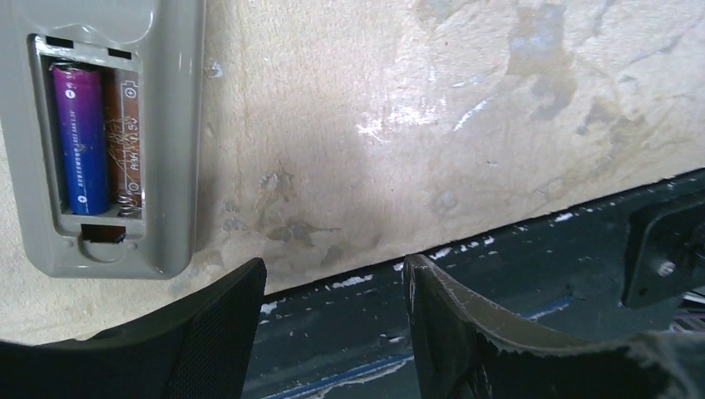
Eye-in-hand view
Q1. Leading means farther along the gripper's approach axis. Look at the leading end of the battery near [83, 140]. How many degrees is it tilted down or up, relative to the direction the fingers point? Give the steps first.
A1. Ends: upper [75, 61]; lower [90, 215]
Axis, lower to upper (right, down, forward): x=0.21, y=-0.90, z=-0.39
Fingers: x=0.01, y=-0.74, z=0.67
Result: up by 66 deg

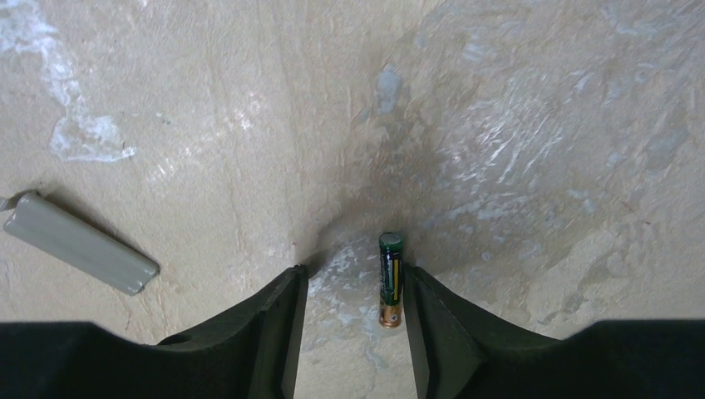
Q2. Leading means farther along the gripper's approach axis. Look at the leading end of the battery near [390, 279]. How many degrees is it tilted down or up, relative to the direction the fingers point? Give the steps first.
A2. Ends: upper [391, 232]; lower [389, 328]
Axis, lower to upper (right, down, forward): x=-0.04, y=-0.90, z=-0.44
Fingers: x=0.01, y=-0.72, z=0.70
Result: up by 70 deg

